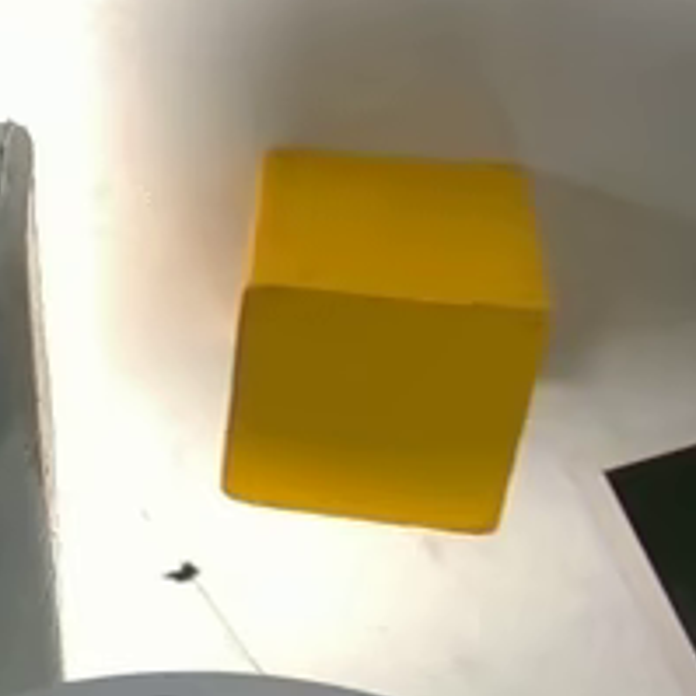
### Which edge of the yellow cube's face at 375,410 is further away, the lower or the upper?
the lower edge

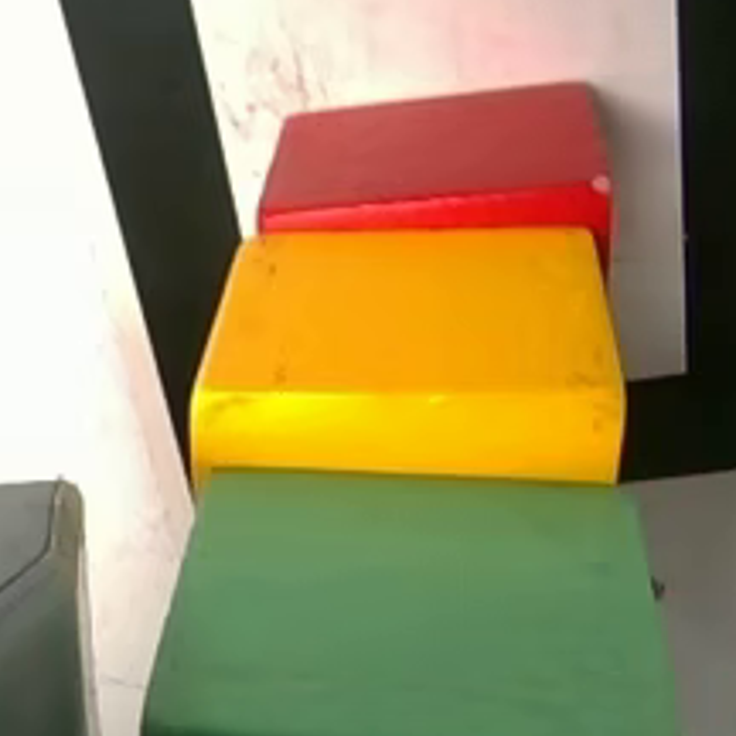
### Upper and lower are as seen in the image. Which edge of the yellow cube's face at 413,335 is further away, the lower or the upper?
the upper edge

